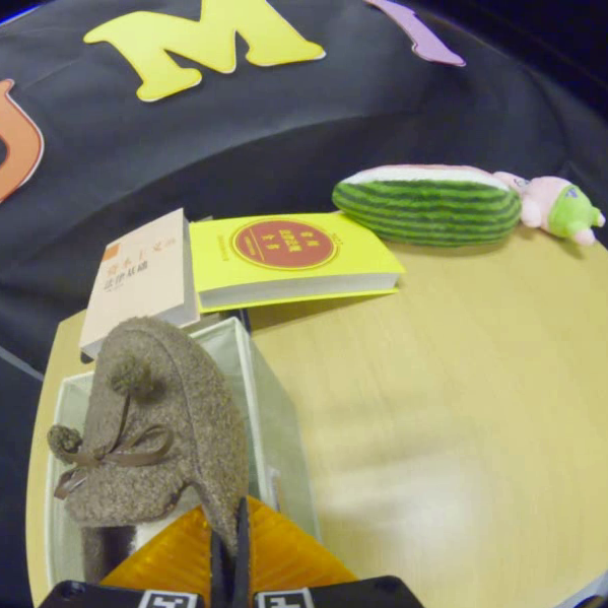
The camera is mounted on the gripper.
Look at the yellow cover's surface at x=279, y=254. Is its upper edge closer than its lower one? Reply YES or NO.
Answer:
NO
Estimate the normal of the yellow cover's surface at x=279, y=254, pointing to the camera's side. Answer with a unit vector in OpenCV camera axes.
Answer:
x=0.10, y=-0.71, z=-0.69
